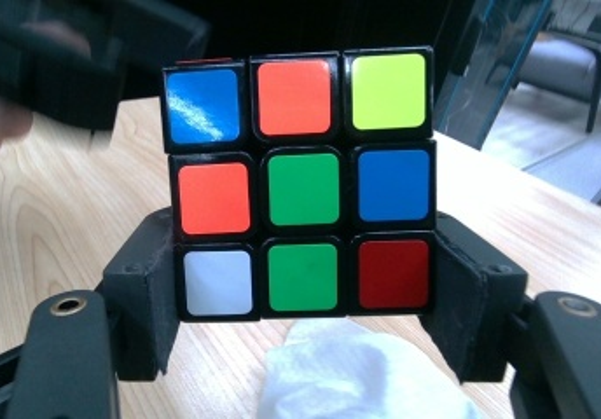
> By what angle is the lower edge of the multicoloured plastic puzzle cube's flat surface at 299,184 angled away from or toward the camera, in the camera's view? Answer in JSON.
{"direction": "away", "degrees": 4}
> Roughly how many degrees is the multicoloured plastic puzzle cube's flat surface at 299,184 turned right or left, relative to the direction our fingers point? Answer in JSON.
{"direction": "left", "degrees": 1}
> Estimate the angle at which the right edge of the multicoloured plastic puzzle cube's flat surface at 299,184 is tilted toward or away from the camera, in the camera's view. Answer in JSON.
{"direction": "away", "degrees": 4}
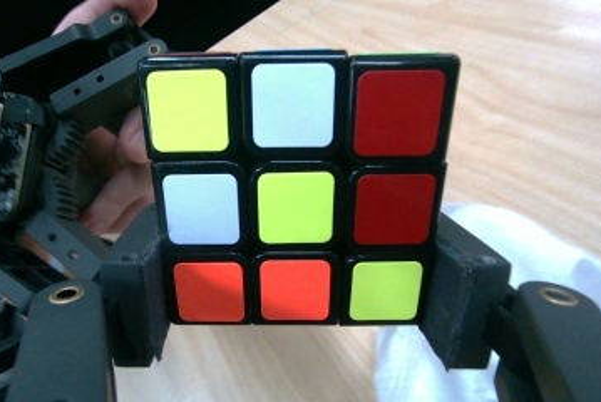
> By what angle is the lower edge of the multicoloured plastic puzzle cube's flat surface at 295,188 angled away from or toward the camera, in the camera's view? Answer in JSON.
{"direction": "away", "degrees": 17}
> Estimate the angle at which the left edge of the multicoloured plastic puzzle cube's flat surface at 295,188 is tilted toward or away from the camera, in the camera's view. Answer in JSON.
{"direction": "toward", "degrees": 3}
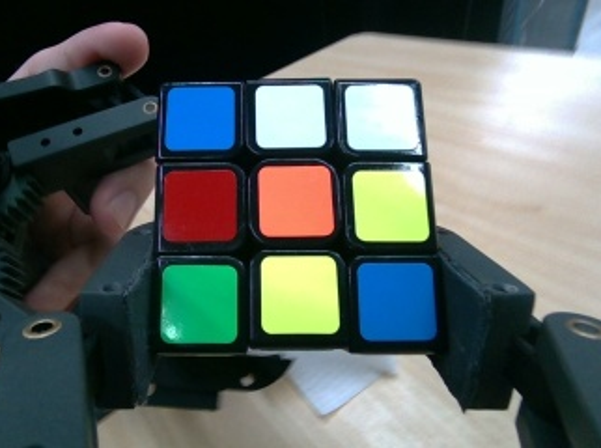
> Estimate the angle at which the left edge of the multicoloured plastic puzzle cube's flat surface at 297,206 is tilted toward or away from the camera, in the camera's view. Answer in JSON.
{"direction": "toward", "degrees": 6}
